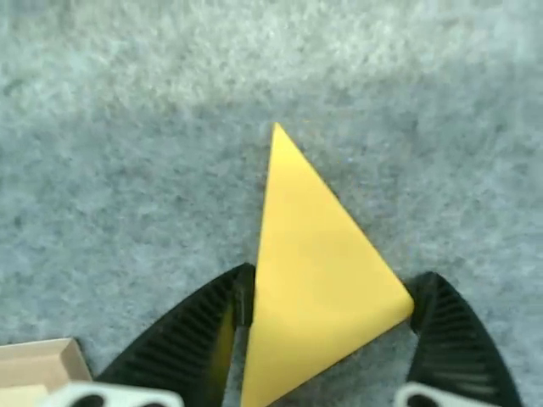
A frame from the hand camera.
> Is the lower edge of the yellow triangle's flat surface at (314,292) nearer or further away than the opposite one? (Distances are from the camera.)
further away
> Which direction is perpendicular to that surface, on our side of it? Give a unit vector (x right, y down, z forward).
(-0.10, 0.26, -0.96)
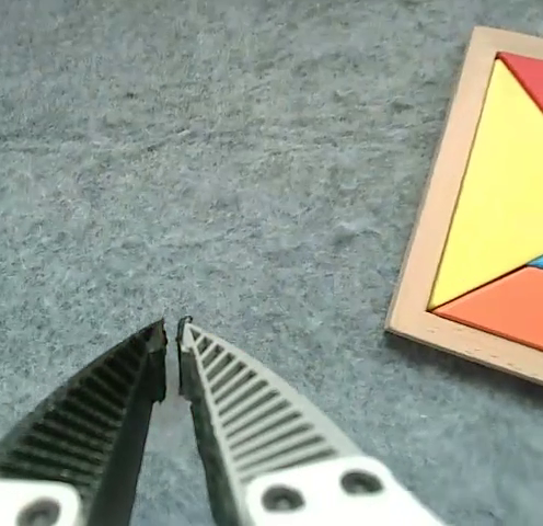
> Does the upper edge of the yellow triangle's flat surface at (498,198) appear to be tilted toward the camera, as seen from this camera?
no
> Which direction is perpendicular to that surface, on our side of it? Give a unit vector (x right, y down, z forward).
(-0.01, -0.24, -0.97)
